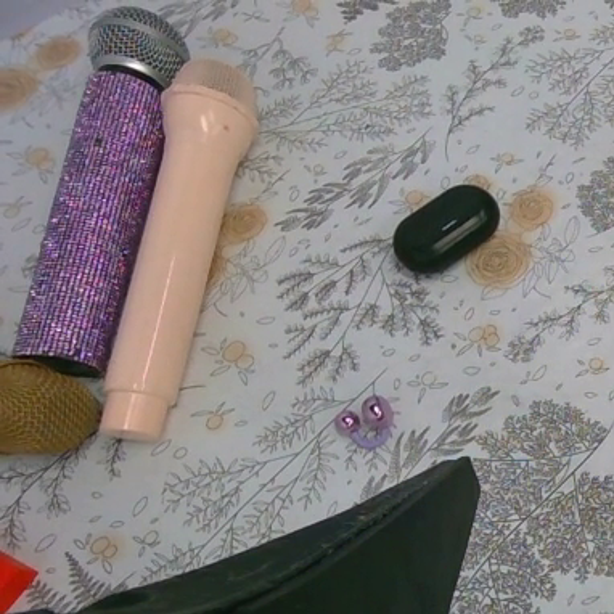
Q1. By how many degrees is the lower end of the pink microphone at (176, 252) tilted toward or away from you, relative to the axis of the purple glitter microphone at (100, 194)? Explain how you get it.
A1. Ends: lower (131, 439); upper (223, 63)
Axis, upper to lower (right, down, forward): (-0.17, 0.92, -0.35)
Other ends: lower (58, 373); upper (143, 10)
Other axis, upper to lower: (-0.12, 0.91, -0.40)
Result: away from me by 3 deg

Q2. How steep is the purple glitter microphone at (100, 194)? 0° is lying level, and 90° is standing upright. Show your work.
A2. Ends: upper (143, 10); lower (58, 373)
Axis, lower to upper (right, down, forward): (0.12, -0.91, 0.40)
Up: (-0.40, -0.47, -0.79)
Result: 3 deg

